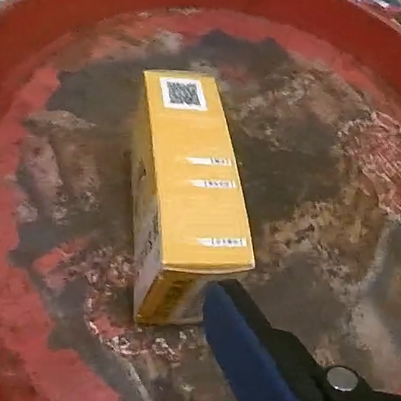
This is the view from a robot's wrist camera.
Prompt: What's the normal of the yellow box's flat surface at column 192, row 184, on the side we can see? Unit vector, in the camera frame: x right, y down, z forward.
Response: [0.25, -0.55, -0.80]

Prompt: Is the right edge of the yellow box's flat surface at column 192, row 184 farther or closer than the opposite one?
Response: farther

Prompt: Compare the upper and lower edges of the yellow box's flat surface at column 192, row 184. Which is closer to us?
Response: lower

